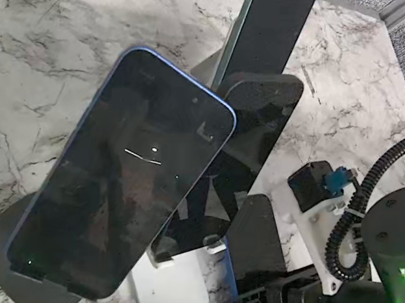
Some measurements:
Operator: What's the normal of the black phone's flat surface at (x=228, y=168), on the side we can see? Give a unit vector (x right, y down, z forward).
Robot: [0.54, 0.64, -0.55]
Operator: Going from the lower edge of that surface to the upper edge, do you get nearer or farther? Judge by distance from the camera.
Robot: Nearer
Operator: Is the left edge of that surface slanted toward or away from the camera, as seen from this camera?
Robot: Toward
